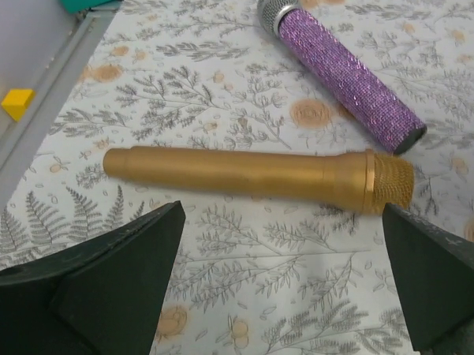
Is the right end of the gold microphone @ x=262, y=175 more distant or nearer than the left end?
Nearer
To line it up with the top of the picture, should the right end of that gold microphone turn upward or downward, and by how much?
Turn it 5° upward
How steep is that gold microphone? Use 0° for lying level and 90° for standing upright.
6°
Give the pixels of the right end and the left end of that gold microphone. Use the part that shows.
x=413, y=188 and x=103, y=161
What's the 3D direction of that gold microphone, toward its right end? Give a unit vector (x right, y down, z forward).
[0.94, 0.09, -0.32]
